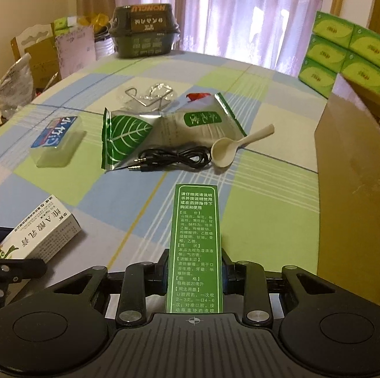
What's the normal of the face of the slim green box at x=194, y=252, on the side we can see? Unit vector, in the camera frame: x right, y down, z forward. x=0.02, y=-0.65, z=-0.76
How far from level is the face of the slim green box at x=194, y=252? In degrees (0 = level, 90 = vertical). 2 deg
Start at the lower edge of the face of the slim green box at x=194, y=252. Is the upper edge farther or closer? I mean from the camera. farther
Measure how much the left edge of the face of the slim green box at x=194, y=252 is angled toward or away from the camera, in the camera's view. 2 deg toward
